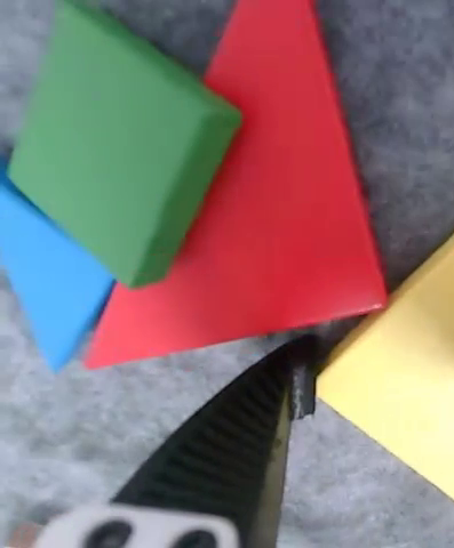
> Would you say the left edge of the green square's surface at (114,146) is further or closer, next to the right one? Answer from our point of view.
further
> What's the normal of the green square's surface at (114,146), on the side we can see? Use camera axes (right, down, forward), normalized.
(-0.52, 0.28, -0.81)
